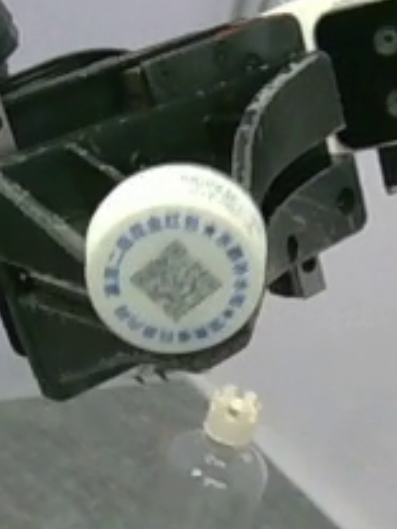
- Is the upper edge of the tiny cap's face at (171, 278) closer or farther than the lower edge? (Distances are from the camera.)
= Closer
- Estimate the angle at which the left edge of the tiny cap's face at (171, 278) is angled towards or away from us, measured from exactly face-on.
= Away from us by 2°
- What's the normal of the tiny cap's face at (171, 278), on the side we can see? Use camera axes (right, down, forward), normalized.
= x=-0.01, y=0.50, z=-0.87
